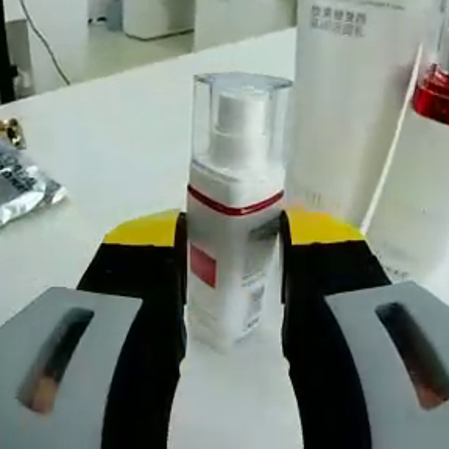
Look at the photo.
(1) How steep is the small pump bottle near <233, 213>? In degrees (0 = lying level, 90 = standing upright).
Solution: 78 degrees
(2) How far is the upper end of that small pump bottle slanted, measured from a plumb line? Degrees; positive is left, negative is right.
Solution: -1
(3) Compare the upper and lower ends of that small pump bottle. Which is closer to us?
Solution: The upper end
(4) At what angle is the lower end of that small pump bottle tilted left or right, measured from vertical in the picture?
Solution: Left by 6 degrees
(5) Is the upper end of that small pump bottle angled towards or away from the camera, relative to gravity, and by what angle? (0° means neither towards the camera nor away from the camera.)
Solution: Away from the camera by 12 degrees
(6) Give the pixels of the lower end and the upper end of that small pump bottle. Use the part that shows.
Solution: <217, 349> and <246, 74>
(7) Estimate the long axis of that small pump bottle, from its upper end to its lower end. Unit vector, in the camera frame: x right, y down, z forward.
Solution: [-0.08, 0.83, 0.55]
